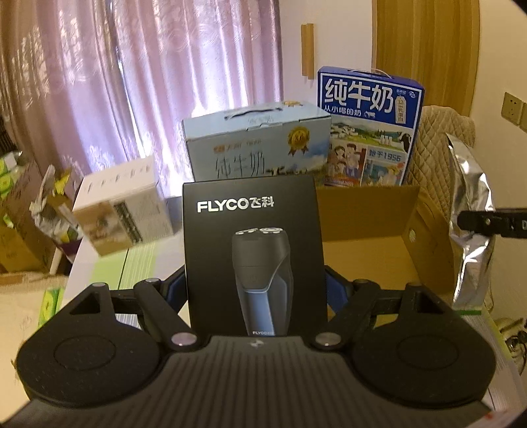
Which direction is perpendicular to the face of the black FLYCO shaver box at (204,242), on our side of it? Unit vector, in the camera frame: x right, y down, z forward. x=0.06, y=-0.21, z=-0.98
